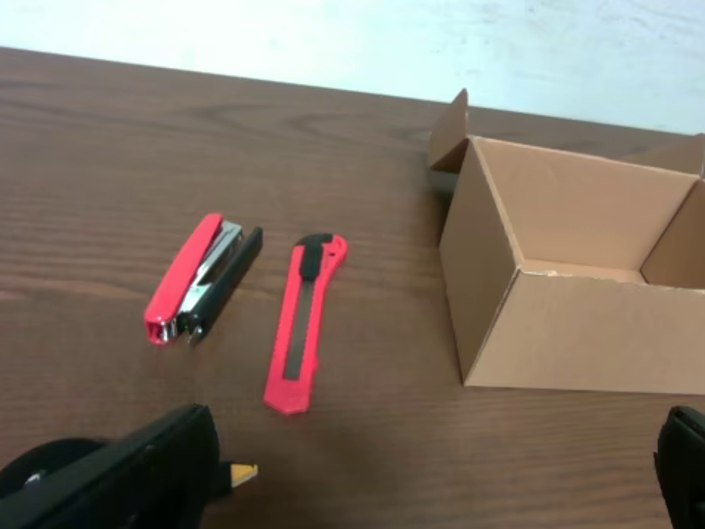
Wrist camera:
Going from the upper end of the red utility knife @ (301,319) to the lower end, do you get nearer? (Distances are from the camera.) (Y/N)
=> Y
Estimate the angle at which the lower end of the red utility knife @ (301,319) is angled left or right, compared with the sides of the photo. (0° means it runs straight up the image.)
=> 12° left.
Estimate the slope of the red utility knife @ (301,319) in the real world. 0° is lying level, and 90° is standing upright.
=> 0°.
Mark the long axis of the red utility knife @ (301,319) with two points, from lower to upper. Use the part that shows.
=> (282,412) and (320,231)
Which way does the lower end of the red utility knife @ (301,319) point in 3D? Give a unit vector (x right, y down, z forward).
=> x=-0.08, y=0.66, z=-0.75
